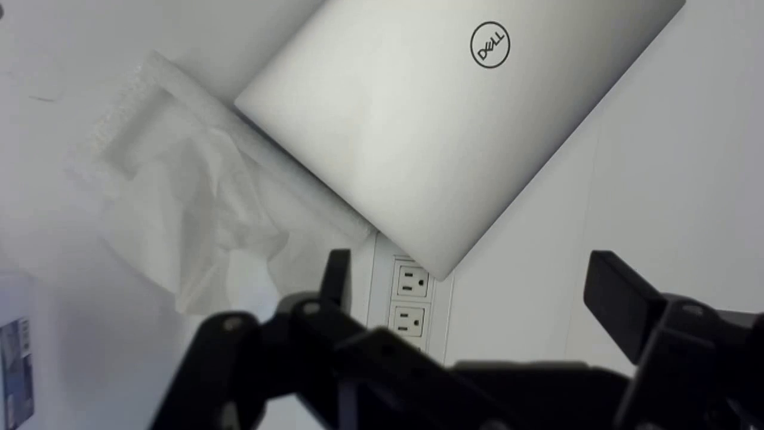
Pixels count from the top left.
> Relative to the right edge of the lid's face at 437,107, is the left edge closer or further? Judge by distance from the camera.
Closer
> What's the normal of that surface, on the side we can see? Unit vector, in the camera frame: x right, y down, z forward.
x=0.16, y=0.10, z=-0.98
